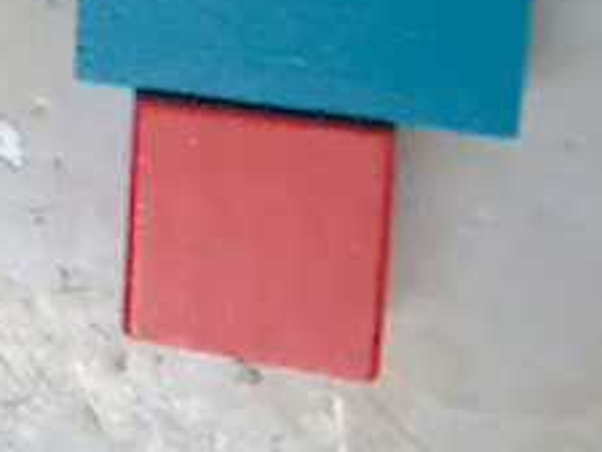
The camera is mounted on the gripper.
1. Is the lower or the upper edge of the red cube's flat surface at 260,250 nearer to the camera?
Upper.
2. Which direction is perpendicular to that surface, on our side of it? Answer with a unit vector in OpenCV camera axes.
x=0.00, y=0.35, z=-0.94
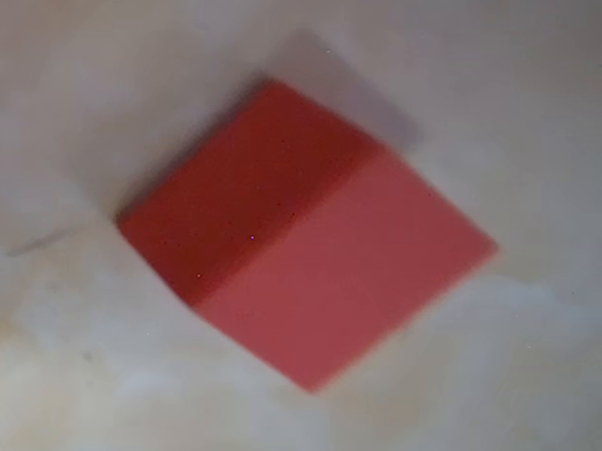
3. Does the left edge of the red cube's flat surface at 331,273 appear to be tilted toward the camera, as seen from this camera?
Yep.
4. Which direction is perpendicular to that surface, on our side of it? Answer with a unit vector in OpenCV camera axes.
x=0.63, y=0.55, z=-0.55
